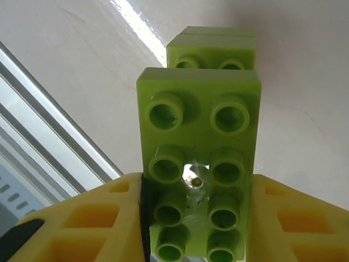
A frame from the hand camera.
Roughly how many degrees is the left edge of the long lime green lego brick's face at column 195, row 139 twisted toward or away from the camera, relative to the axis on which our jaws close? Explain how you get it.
Normal (right, down, forward): [-0.14, 0.47, -0.87]
Line between the fingertips: [1.00, 0.01, -0.07]
Result: Away by 4°.
